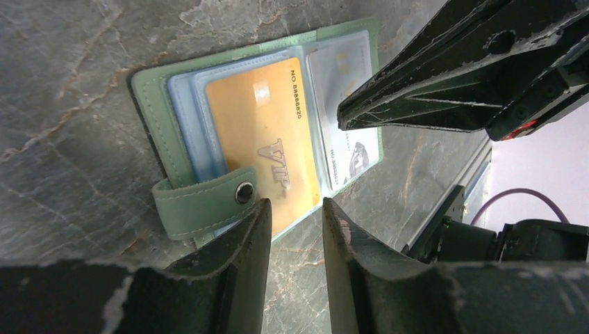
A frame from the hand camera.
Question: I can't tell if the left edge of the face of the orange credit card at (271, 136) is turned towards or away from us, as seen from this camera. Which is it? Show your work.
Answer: Normal (right, down, forward): [0.72, 0.19, -0.66]
Result: towards us

